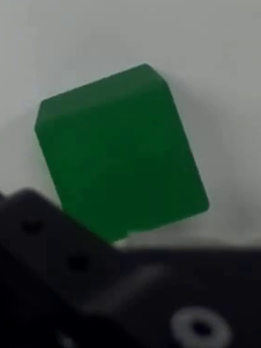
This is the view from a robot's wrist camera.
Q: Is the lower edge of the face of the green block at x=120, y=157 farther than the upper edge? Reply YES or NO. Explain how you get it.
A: Normal (right, down, forward): (0.08, 0.25, -0.97)
Result: YES
